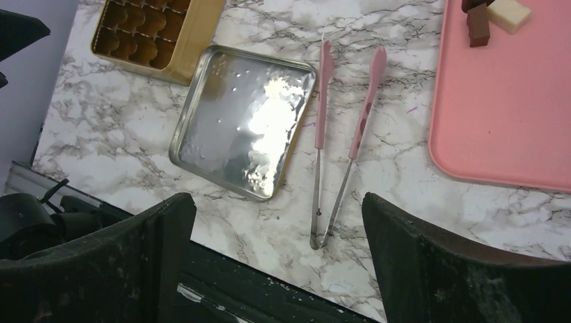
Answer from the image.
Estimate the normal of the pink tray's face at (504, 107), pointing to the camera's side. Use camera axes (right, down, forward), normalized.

x=-0.37, y=-0.12, z=-0.92

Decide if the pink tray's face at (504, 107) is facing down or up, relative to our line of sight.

Up

